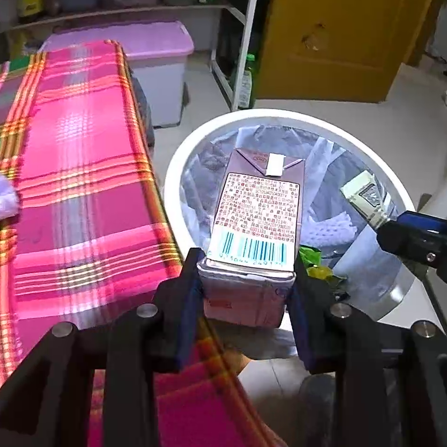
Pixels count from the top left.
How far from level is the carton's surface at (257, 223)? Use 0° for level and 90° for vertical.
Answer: 4 deg.
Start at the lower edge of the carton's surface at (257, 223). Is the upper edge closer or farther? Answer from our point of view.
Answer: Farther.
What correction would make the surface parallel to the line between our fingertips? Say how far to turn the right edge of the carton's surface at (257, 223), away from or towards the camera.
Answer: Turn it 5 deg towards the camera.
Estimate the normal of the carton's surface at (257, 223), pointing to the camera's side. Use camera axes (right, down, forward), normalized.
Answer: (0.04, -0.61, -0.79)
